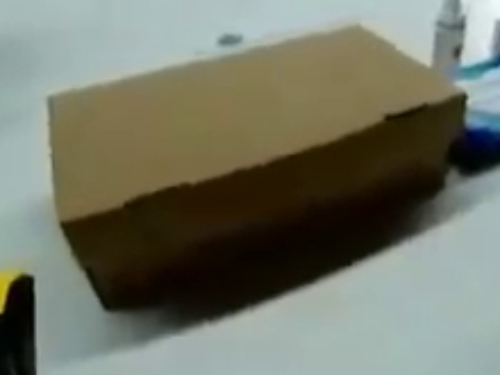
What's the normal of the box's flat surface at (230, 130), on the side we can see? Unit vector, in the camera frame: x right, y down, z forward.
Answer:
[-0.07, -0.73, -0.68]
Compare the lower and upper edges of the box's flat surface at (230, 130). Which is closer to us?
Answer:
Lower
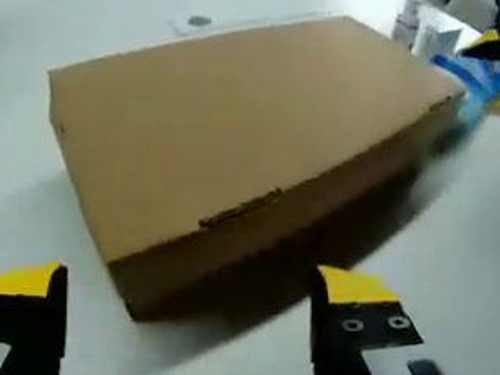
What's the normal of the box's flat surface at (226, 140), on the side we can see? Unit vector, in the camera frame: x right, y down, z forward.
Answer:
[0.12, -0.63, -0.77]
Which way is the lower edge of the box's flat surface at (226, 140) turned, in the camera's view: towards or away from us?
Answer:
Towards
